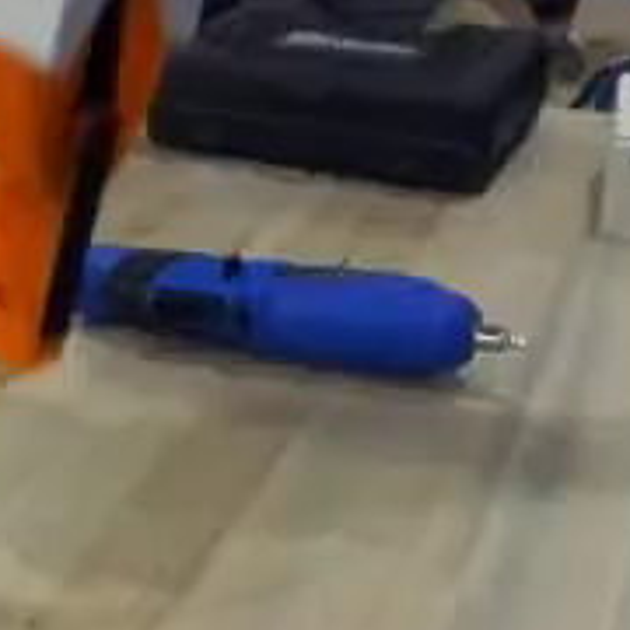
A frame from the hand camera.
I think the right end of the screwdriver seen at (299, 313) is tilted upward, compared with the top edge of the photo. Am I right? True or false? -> False
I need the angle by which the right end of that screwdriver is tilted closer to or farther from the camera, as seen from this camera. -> Closer to the camera by 16°
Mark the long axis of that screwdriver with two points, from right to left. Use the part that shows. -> (522, 347) and (81, 280)
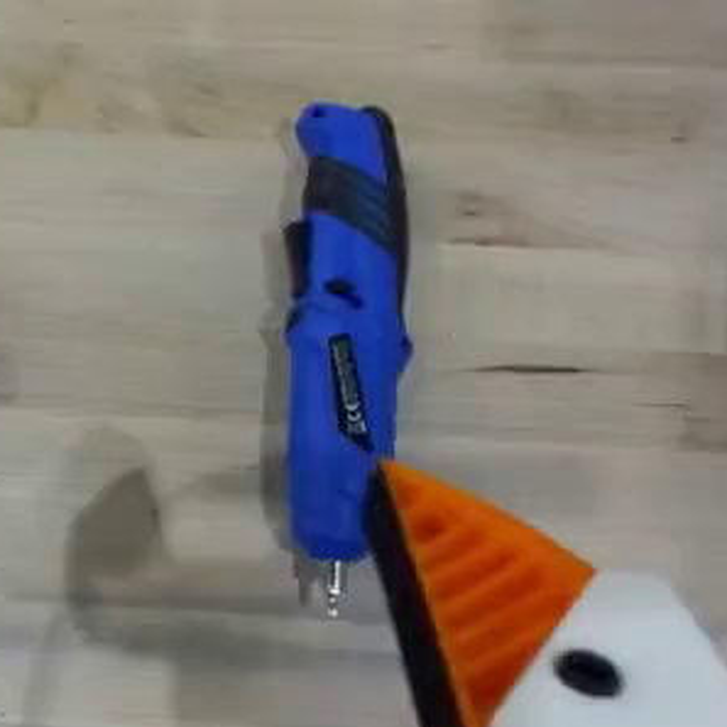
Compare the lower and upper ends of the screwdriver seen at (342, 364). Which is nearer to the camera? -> The lower end
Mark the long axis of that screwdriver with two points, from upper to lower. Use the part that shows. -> (362, 103) and (322, 614)
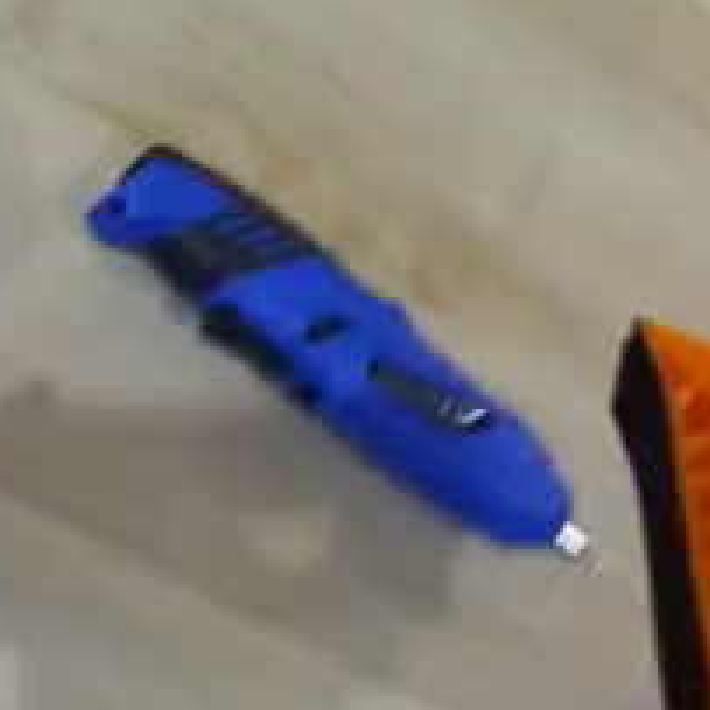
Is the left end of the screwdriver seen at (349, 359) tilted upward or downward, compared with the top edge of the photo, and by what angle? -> Upward by 40°
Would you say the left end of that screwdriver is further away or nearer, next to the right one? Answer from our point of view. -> Nearer
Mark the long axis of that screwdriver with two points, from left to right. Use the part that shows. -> (123, 170) and (586, 557)
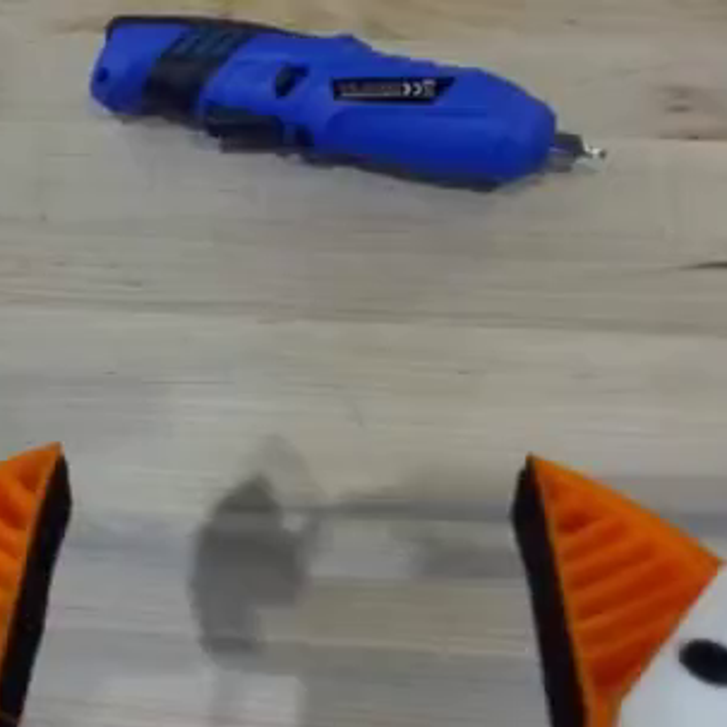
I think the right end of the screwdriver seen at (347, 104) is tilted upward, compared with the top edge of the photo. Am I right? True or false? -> False
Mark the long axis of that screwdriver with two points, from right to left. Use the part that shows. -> (602, 157) and (94, 53)
